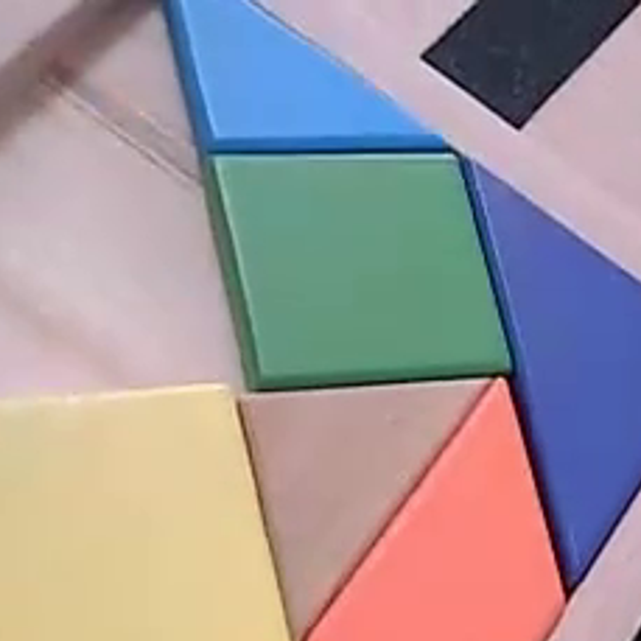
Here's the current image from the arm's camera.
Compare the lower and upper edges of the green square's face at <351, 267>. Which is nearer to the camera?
lower
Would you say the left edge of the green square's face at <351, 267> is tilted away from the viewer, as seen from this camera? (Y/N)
N
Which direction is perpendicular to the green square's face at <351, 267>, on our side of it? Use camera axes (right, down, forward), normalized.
(0.12, -0.53, -0.84)
